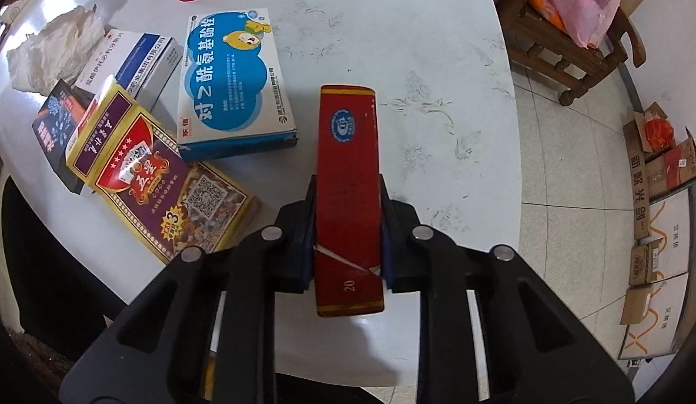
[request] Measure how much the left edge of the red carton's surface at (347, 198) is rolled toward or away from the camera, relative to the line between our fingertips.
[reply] 5 degrees toward
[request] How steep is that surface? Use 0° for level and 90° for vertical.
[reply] 3 degrees
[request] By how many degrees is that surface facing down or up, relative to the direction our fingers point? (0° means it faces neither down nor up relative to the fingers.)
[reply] 42 degrees up
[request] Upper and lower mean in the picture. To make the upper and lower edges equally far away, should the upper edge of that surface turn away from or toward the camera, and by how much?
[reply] turn it 10 degrees toward the camera
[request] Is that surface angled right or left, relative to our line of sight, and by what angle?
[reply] 5 degrees right
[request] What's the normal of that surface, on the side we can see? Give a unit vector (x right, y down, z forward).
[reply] [0.09, -0.16, -0.98]
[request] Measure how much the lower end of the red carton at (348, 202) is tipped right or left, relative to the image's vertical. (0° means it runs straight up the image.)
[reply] 1 degree right
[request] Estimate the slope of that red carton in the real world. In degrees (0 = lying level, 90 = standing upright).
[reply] 0 degrees
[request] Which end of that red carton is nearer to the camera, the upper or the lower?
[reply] lower
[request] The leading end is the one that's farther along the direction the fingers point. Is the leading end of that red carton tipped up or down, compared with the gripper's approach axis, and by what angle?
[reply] 48 degrees up
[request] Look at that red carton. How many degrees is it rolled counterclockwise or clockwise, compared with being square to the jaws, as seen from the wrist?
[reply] 2 degrees counterclockwise
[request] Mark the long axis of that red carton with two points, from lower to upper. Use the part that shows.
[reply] (351, 317) and (346, 84)
